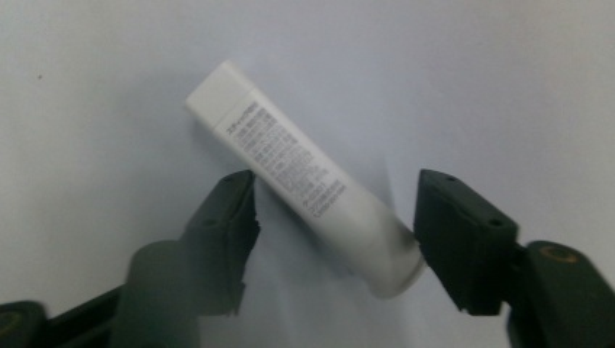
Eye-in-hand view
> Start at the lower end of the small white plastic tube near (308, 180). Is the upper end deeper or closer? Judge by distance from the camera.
closer
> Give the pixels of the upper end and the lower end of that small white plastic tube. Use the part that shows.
(206, 78) and (410, 283)
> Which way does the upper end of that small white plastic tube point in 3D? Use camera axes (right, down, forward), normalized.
(-0.70, -0.71, -0.12)
